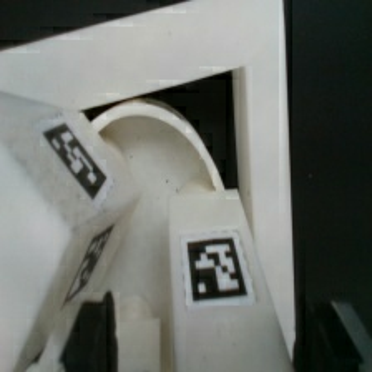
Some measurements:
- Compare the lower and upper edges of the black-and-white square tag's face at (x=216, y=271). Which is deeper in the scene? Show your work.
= Normal (right, down, forward): [0.01, -0.87, -0.49]
Result: The upper edge.
